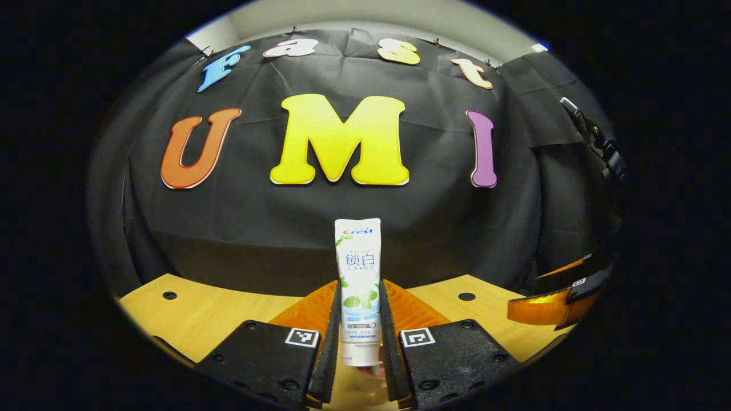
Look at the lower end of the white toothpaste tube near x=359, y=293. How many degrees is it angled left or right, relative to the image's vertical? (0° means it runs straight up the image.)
1° right
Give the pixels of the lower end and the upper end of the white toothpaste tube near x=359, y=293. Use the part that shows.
x=361, y=366 and x=359, y=218
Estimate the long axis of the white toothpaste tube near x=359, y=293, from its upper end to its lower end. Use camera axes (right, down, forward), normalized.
x=0.01, y=0.87, z=-0.50
